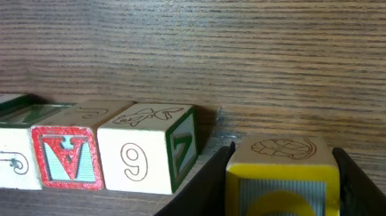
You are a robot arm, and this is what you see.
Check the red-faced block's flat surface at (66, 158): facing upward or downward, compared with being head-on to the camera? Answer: Down.
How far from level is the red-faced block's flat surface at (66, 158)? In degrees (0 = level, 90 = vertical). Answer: 2°.
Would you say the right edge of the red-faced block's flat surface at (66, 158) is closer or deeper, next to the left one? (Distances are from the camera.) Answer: Closer.
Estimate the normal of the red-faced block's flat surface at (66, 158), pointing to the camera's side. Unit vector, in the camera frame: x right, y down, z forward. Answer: [-0.39, 0.38, -0.84]
